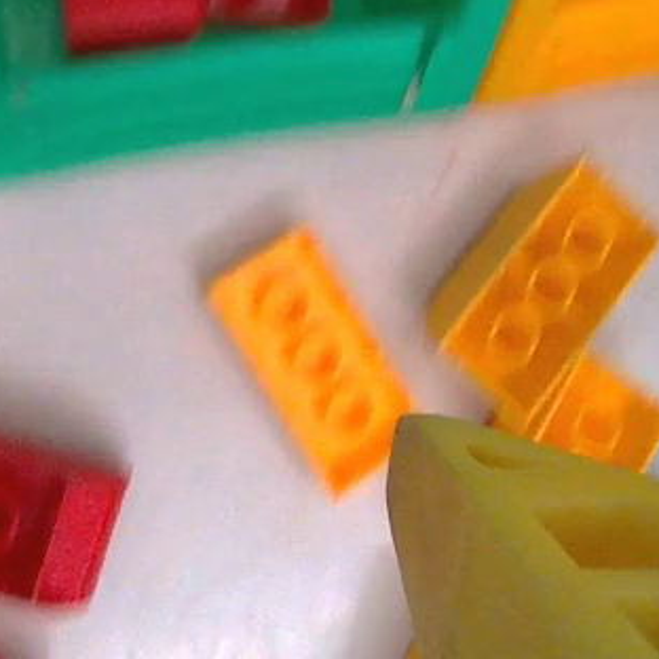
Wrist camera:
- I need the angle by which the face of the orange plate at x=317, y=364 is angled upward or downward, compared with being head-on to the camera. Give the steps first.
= Normal (right, down, forward): (0.30, 0.15, -0.94)
Result: Down by 12 degrees
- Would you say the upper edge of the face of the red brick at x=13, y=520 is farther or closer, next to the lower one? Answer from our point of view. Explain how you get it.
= Normal (right, down, forward): (0.29, 0.14, -0.95)
Result: Closer
